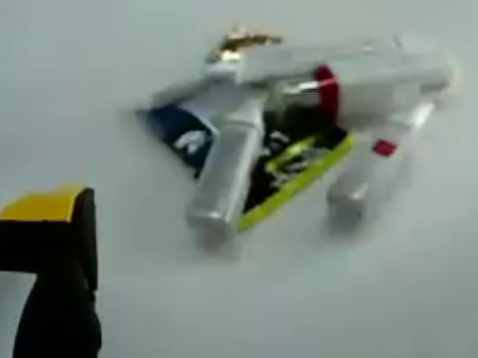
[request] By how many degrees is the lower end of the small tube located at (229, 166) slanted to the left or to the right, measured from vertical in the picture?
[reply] 19° to the left
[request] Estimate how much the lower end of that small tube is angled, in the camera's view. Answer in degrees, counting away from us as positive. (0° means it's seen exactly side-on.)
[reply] -38
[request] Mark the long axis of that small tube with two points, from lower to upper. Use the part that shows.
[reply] (204, 243) and (256, 88)
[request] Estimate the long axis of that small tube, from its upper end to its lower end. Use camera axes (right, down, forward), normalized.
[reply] (-0.24, 0.79, -0.57)
